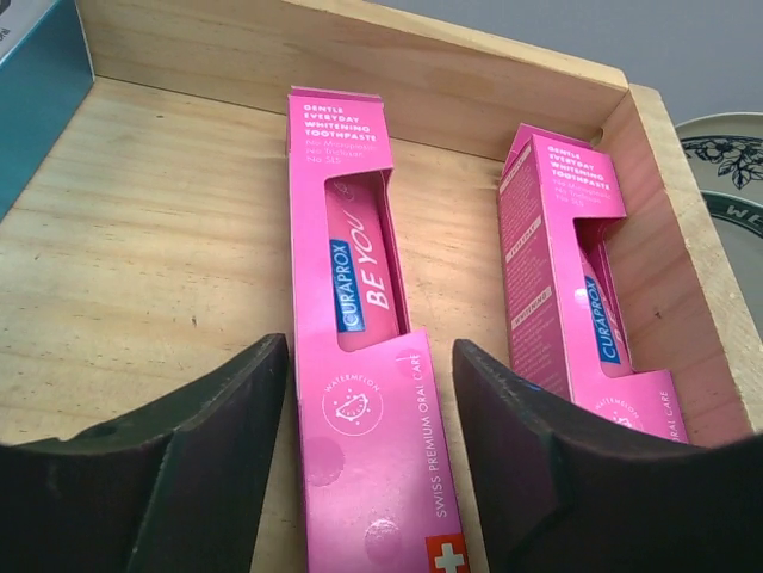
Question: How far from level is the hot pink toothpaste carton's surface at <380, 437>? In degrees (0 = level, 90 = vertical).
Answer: 2 degrees

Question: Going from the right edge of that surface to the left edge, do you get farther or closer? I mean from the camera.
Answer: Closer

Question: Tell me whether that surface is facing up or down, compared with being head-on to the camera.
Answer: Up

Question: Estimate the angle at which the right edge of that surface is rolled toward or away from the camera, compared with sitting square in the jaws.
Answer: 13 degrees away

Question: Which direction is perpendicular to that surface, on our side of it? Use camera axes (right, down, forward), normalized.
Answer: (0.24, -0.48, -0.85)

